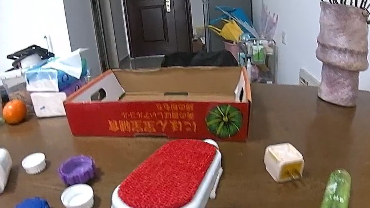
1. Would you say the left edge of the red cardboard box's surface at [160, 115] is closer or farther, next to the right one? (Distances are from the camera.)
farther
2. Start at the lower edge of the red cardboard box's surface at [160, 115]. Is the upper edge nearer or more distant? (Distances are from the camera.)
nearer
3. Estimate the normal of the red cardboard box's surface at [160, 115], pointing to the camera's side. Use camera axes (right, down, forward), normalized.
(-0.16, 0.41, -0.90)
